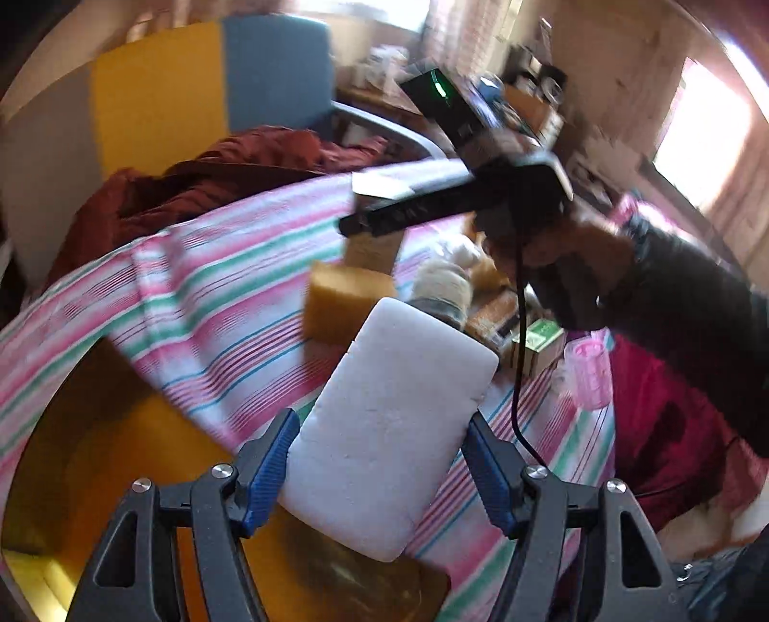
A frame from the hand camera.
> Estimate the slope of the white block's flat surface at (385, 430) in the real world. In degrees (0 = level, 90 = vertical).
16°
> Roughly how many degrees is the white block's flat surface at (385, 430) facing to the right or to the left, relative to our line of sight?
to the right by 4°
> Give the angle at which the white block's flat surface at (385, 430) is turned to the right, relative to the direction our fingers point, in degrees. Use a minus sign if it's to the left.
2
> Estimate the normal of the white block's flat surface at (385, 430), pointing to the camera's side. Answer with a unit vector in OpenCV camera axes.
(0.07, -0.43, -0.90)
